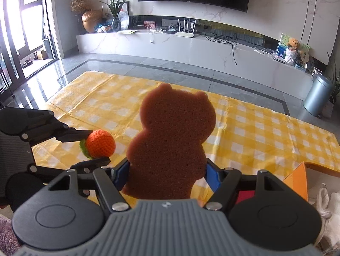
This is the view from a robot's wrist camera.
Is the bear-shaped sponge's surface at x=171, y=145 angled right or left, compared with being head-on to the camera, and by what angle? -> Right by 2 degrees.
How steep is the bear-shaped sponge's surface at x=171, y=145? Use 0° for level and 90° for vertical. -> 39 degrees.
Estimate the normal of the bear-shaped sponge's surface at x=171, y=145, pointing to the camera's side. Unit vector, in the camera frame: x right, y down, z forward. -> (0.03, -0.09, -1.00)
